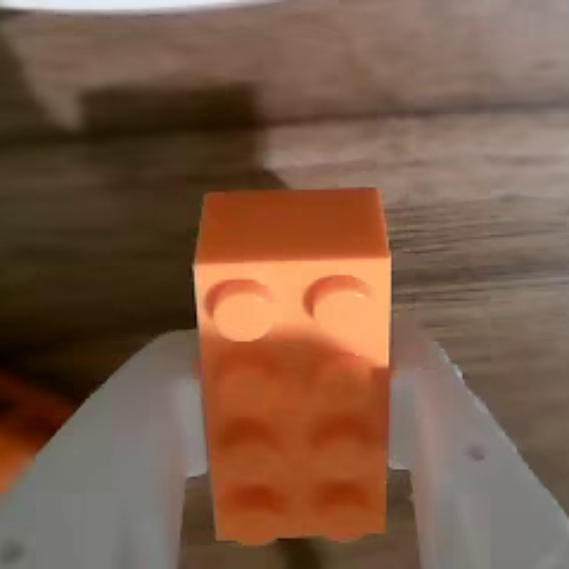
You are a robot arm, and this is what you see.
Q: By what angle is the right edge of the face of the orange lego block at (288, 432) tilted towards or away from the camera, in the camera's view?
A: Away from the camera by 3 degrees
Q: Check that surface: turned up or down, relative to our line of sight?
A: Down
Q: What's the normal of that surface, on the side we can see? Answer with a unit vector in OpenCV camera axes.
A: (0.04, 0.58, -0.81)
